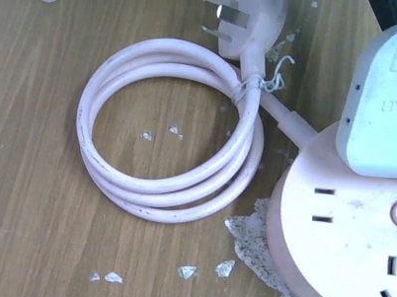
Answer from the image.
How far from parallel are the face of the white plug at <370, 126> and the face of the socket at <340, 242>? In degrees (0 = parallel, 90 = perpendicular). 25 degrees
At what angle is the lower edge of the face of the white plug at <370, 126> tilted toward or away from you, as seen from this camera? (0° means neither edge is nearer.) toward by 1 degree
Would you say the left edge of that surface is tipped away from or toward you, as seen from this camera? toward
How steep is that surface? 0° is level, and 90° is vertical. 25 degrees
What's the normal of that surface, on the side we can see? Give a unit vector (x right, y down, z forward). (0.07, 0.00, -1.00)
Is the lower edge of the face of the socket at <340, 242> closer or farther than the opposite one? closer
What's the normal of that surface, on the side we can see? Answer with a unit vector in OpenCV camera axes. (0.01, -0.41, -0.91)
